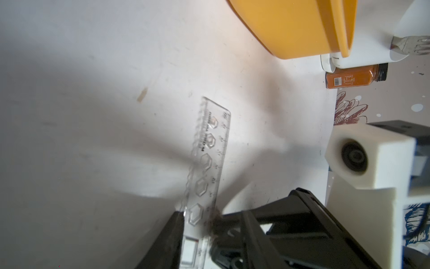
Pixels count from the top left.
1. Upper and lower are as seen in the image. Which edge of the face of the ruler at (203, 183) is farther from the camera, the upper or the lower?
the lower edge
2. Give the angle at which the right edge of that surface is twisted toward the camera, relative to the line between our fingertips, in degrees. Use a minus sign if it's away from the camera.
-44
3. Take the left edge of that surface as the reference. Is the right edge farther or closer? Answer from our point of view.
farther
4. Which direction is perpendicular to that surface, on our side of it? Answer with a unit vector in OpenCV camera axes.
[0.71, 0.10, -0.70]
